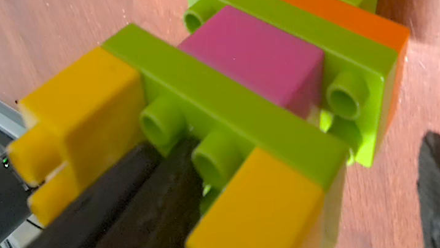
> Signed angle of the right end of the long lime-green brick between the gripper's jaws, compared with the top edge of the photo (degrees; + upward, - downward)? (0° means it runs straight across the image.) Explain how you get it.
Ends: right (340, 175); left (109, 33)
Result: -32
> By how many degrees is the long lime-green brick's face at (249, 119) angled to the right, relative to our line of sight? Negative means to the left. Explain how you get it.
Normal (right, down, forward): x=-0.06, y=-0.57, z=-0.82
Result: -1
